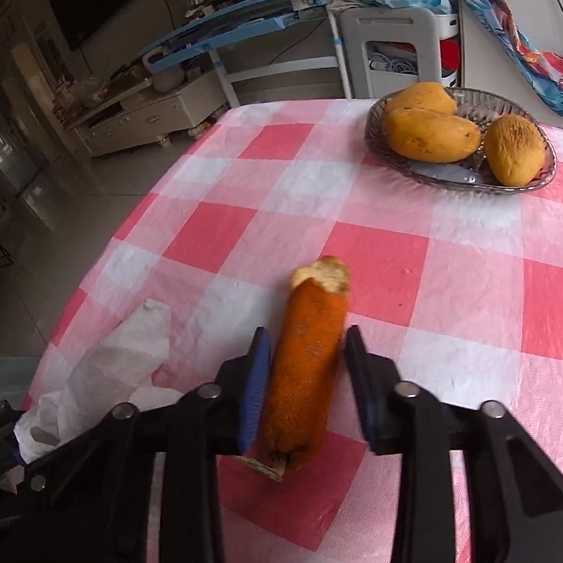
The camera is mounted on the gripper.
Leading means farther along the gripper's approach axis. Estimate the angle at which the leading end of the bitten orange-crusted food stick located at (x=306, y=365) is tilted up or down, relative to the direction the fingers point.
40 degrees up

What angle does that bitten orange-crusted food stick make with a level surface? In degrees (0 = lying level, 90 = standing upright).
2 degrees

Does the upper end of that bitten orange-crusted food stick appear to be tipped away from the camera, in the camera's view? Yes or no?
Yes

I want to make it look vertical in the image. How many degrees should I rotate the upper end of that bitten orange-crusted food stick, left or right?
Turn it 10 degrees left

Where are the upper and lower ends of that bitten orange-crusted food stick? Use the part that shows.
(x=324, y=255) and (x=286, y=473)

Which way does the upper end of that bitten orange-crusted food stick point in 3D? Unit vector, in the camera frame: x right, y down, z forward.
x=0.20, y=-0.84, z=0.51

